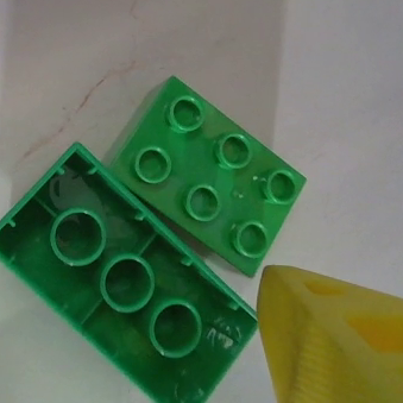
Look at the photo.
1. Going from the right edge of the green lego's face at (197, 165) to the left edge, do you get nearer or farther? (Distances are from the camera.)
Nearer.
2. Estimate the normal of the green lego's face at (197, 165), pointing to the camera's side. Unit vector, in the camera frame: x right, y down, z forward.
[0.41, -0.01, -0.91]
